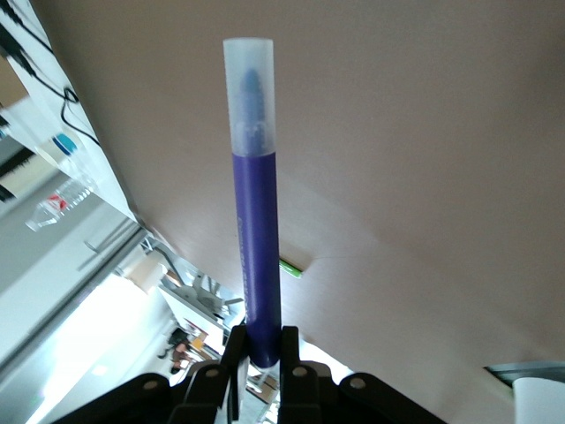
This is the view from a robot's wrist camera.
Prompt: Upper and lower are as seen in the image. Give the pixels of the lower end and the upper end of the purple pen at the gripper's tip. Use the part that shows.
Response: (265, 369) and (249, 38)

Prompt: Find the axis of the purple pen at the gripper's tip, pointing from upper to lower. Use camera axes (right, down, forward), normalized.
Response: [0.02, 0.94, 0.33]

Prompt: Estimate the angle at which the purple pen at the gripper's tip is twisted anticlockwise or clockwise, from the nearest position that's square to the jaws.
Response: 0 degrees

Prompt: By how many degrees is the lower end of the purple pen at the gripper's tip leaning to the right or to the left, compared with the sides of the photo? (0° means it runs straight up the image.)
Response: to the right by 3 degrees

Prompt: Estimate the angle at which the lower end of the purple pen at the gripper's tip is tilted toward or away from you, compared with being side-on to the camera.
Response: away from me by 22 degrees

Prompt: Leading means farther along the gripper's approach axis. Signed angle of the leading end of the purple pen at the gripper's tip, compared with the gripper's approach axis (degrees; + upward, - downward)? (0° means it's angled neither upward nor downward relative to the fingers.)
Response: -75

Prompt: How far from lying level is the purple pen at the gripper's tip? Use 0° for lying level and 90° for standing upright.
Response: 30 degrees

